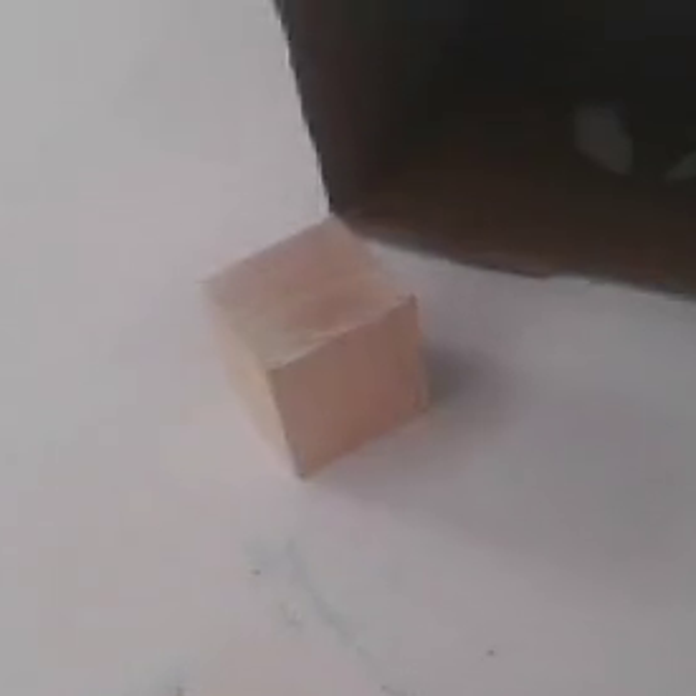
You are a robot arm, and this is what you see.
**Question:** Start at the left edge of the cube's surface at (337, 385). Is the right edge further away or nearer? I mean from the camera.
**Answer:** further away

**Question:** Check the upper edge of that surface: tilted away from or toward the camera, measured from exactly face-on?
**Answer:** toward

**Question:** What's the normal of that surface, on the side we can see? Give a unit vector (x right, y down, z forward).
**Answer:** [0.48, 0.55, -0.69]

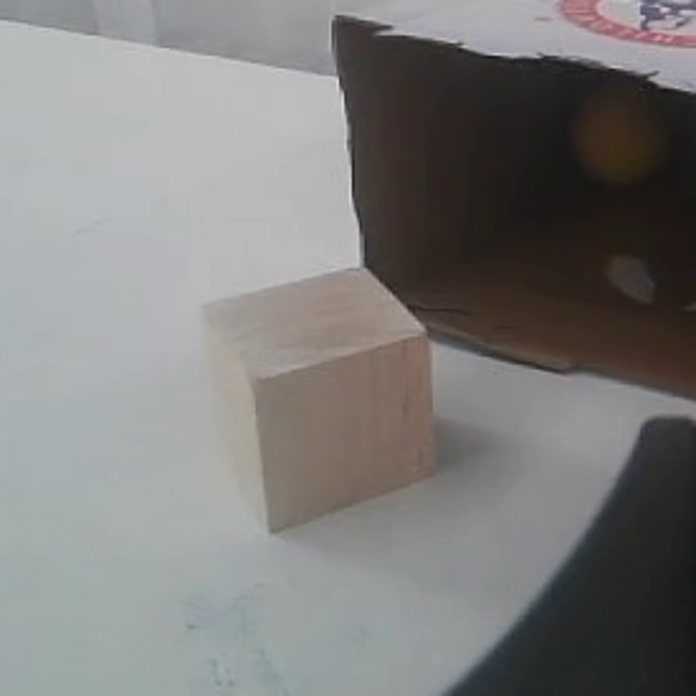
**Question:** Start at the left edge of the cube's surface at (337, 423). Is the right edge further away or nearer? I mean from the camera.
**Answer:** further away

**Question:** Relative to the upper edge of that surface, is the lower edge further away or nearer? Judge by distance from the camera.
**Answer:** further away

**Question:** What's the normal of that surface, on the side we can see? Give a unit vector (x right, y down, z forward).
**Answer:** [0.34, 0.43, -0.84]

